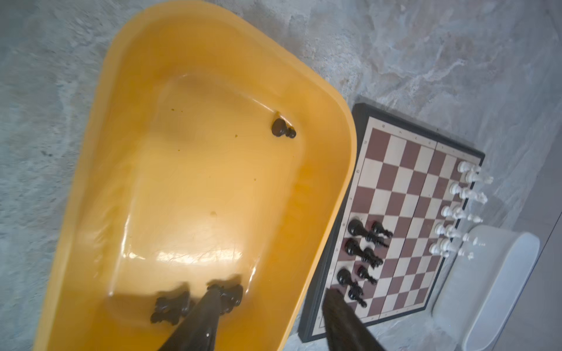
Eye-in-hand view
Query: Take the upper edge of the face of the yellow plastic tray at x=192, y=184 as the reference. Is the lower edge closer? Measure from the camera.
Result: No
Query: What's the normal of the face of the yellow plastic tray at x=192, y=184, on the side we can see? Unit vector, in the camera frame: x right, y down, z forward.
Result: [0.44, 0.21, -0.87]
